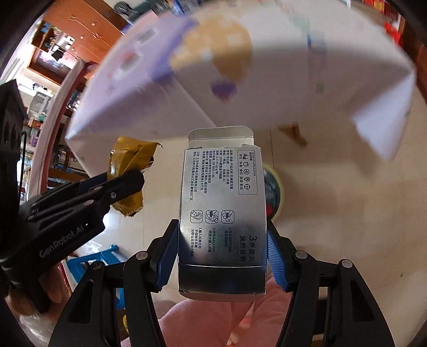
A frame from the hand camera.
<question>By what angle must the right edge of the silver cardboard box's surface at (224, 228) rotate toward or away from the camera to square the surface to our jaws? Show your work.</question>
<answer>Normal (right, down, forward): (-0.14, -0.51, -0.85)
Line between the fingertips: (1.00, 0.00, -0.03)
Result: turn it 6 deg away from the camera</answer>
